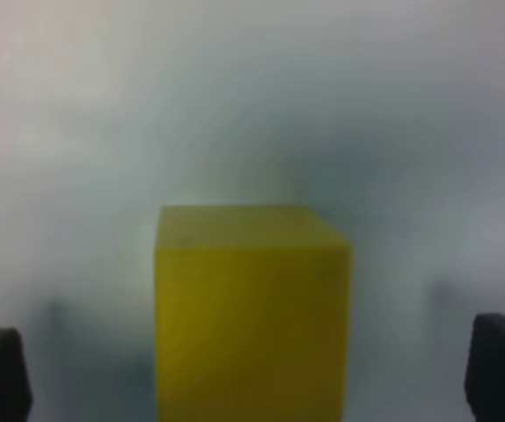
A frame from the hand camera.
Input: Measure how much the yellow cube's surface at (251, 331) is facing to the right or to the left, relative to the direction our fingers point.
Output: To the right by 7°
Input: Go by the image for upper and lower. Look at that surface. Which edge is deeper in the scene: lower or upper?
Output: The lower edge
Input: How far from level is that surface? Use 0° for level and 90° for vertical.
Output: 3°
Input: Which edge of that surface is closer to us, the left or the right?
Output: The left edge
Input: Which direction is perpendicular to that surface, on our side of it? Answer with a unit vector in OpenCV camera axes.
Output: (0.20, 0.17, -0.96)
